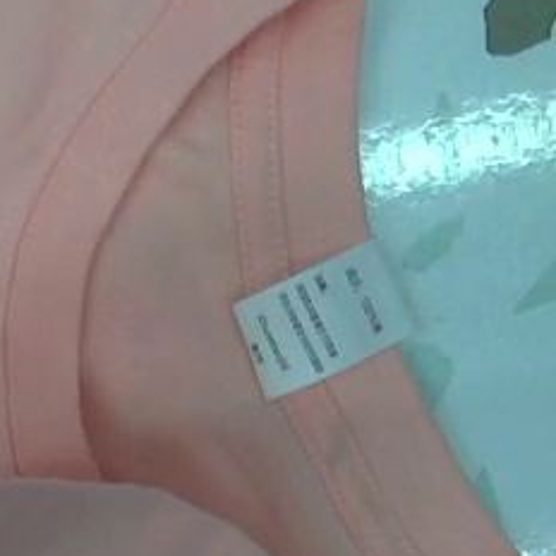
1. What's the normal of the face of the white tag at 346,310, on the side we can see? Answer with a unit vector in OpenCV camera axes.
[0.26, -0.07, -0.96]
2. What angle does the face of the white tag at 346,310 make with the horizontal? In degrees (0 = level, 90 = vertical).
12 degrees
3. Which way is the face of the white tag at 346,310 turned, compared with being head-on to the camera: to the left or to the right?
right
